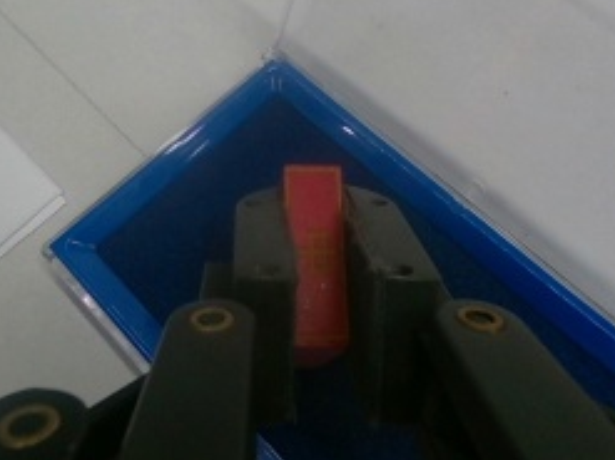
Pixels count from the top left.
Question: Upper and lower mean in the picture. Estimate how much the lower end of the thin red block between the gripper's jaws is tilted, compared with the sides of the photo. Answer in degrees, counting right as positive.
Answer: 4

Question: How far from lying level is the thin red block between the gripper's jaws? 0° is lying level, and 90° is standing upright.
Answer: 2°

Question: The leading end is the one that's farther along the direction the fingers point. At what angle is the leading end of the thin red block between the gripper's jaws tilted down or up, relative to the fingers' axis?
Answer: 47° up

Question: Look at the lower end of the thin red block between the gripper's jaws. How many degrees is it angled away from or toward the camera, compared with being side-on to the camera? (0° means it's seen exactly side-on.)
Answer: 19° toward the camera

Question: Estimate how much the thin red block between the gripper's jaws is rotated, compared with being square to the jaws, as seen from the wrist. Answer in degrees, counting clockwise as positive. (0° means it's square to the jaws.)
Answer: -2

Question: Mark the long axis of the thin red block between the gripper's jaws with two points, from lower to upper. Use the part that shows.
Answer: (x=327, y=364) and (x=314, y=163)

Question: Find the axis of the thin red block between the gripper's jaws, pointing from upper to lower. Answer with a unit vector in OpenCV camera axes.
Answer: [0.05, 0.92, -0.38]

